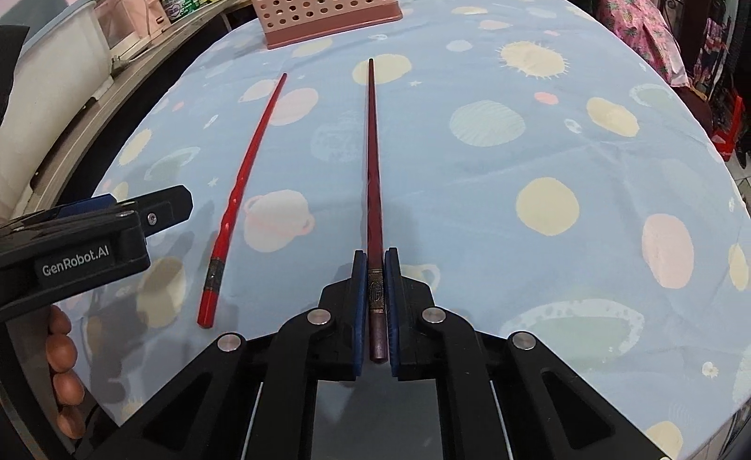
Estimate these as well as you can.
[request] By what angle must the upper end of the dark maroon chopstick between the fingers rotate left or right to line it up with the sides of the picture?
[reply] Turn it 1° right
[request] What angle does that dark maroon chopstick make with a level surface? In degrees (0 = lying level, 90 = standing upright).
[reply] 2°
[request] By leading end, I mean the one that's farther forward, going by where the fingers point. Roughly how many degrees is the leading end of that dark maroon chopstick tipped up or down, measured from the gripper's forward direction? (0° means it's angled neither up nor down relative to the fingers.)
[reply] 34° up
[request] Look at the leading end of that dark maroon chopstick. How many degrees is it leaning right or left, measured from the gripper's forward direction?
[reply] 2° left
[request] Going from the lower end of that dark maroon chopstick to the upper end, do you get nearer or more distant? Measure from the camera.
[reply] More distant
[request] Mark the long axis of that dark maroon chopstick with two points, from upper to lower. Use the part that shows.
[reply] (370, 58) and (378, 363)
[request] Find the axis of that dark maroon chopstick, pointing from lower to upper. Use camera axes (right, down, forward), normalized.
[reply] x=-0.02, y=-0.84, z=0.55
